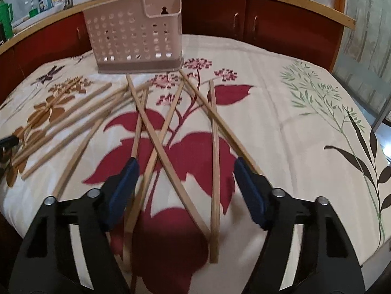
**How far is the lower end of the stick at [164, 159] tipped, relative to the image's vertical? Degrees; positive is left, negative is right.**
-27

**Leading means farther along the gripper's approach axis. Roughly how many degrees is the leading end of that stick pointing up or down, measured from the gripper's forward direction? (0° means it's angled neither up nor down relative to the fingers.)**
Up by 31 degrees

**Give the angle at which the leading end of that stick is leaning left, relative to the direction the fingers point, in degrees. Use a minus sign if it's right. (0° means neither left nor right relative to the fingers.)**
31

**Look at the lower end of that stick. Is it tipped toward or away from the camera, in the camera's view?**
Toward

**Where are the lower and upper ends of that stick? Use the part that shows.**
[209, 238] and [126, 74]

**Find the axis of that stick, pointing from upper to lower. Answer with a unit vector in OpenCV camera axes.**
(0.49, 0.74, -0.47)

